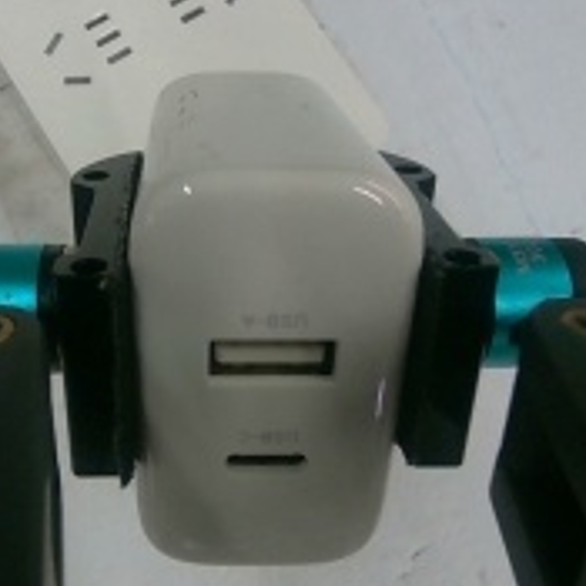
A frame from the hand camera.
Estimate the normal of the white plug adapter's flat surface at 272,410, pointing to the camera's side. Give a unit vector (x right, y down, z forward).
(0.17, 0.49, -0.85)
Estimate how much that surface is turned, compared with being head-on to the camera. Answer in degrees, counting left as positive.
-10
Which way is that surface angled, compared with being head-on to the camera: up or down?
Down.
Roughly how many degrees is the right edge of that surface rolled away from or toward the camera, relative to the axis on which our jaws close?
Away from the camera by 2°.
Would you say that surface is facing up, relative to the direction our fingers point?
No.
